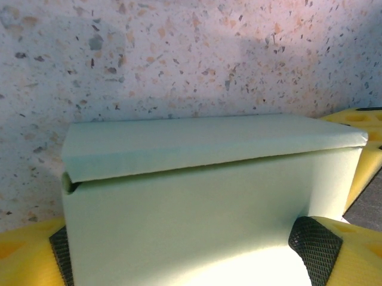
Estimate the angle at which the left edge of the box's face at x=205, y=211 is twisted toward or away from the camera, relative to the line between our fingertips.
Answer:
21 deg toward
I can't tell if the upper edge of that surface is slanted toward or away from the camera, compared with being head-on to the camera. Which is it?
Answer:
Toward
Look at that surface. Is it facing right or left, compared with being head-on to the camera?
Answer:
Right
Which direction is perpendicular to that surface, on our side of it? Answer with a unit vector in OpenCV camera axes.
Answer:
(0.34, 0.34, -0.88)
